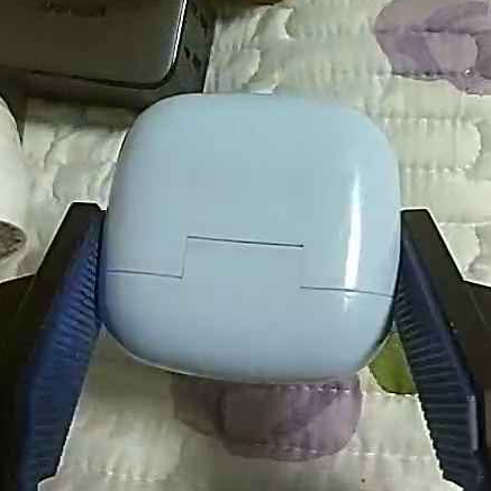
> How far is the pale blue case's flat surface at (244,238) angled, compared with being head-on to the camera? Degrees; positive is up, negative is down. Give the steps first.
Normal (right, down, forward): (-0.08, -0.22, -0.97)
Result: 13
